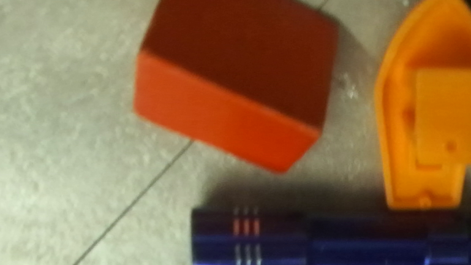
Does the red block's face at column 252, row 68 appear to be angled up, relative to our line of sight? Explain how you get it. Normal (right, down, forward): [0.29, -0.66, -0.69]
Result: yes
